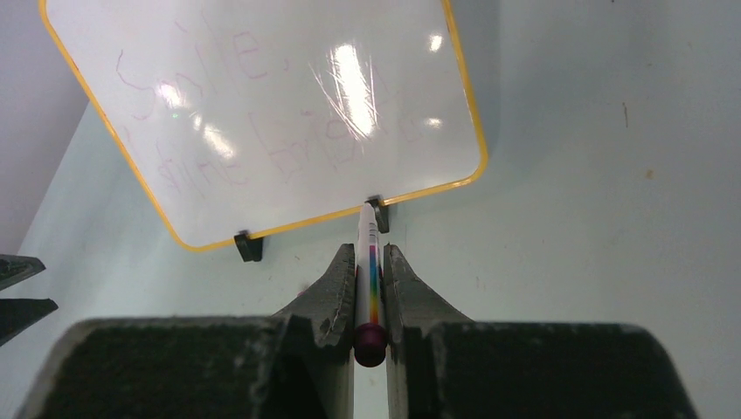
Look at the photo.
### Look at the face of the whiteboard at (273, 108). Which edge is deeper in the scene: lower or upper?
the lower edge

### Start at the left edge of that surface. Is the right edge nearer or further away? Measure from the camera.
nearer

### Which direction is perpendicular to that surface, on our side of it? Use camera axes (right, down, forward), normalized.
[-0.20, 0.42, -0.89]

